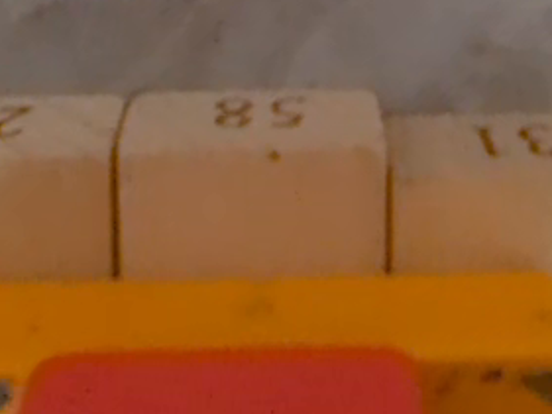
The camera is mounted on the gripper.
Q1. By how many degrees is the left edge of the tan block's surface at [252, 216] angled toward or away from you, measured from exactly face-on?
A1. 2 degrees away

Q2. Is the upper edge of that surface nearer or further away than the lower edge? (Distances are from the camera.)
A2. Nearer

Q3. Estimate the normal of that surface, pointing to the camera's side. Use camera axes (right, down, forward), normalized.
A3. x=-0.01, y=0.34, z=-0.94

